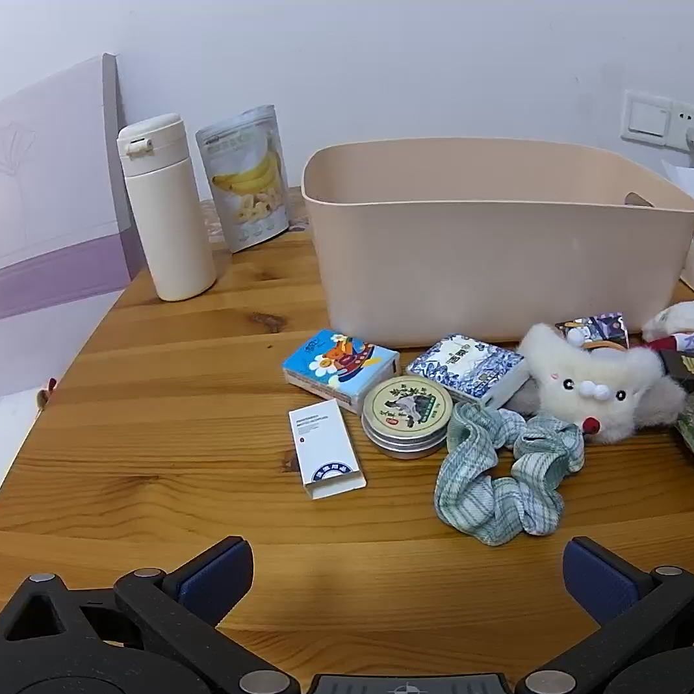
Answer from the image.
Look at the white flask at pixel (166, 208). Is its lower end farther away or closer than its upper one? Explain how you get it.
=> Ends: lower (191, 298); upper (146, 119)
Axis, upper to lower (right, down, forward): x=0.10, y=0.79, z=0.60
Result: farther away
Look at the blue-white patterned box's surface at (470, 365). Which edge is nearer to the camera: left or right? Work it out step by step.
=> Normal (right, down, forward): x=-0.33, y=-0.79, z=-0.52
Result: the right edge
